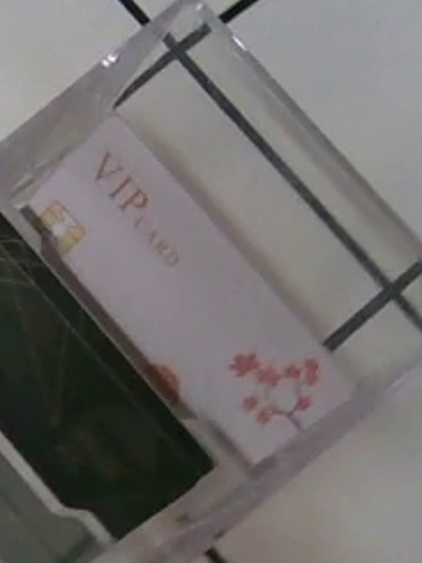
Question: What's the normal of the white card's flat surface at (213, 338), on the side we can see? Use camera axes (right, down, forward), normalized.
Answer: (-0.01, -0.07, -1.00)

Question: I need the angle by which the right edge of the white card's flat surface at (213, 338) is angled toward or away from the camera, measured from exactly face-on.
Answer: 0 degrees

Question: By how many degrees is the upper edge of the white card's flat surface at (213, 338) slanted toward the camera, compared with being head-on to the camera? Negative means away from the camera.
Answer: -1

